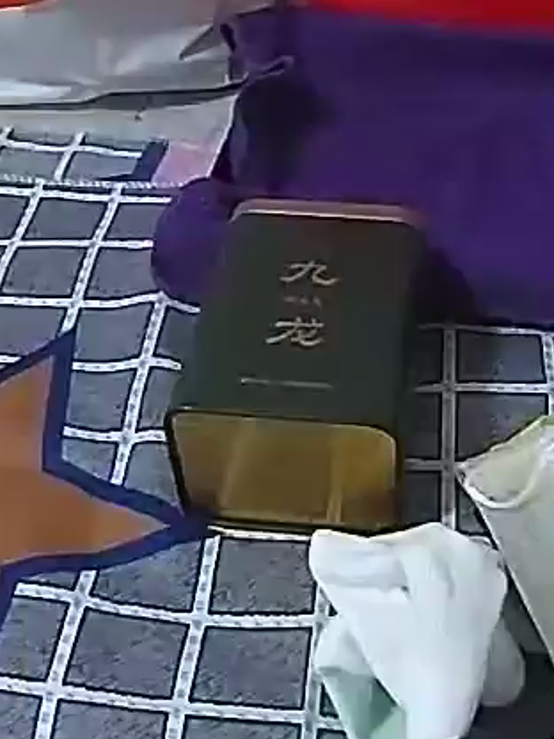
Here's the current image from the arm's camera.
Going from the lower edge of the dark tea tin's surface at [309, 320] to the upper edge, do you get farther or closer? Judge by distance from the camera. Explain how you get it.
Normal (right, down, forward): x=-0.05, y=-0.70, z=-0.71
Result: Farther.
